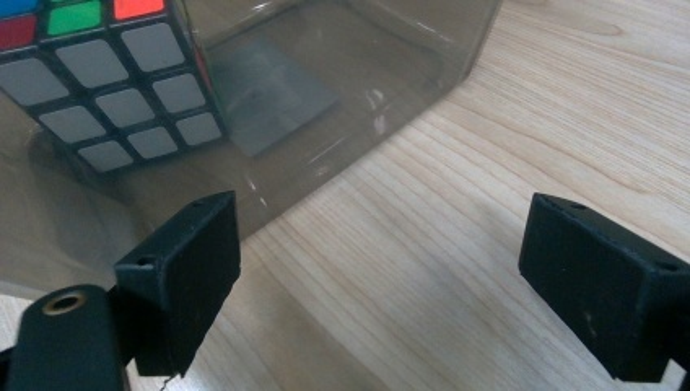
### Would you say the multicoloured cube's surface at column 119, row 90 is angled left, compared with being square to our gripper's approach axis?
no

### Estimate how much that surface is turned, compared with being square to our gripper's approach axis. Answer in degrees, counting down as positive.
40

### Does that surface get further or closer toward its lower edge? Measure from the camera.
further

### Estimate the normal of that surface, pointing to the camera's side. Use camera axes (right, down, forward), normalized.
x=0.38, y=0.79, z=-0.49

